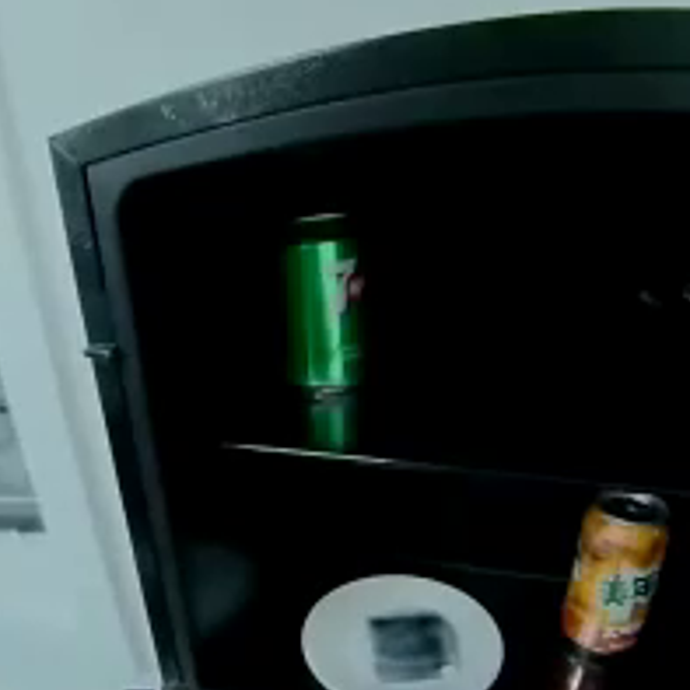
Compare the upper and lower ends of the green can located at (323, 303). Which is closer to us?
upper

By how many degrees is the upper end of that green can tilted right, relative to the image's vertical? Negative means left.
-2

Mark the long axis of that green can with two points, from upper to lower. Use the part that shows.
(318, 215) and (325, 390)

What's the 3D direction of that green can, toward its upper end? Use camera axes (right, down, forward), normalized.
[-0.02, -0.97, -0.25]

